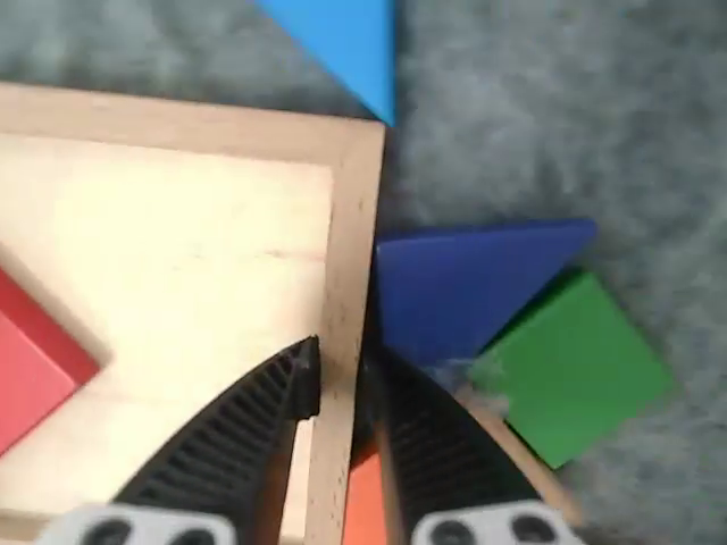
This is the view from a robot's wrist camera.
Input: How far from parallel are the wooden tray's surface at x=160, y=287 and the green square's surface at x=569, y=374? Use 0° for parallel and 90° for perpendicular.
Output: 2 deg.
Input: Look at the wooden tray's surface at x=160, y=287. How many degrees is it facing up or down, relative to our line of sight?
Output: Down by 21 deg.
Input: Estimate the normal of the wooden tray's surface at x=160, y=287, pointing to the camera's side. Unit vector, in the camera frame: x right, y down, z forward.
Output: (-0.05, 0.31, -0.95)
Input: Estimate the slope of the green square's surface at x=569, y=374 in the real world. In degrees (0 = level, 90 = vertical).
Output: 2 deg.
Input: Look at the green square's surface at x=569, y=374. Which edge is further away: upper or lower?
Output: Lower.
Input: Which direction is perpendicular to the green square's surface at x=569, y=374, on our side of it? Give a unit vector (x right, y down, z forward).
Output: (-0.08, 0.29, -0.95)
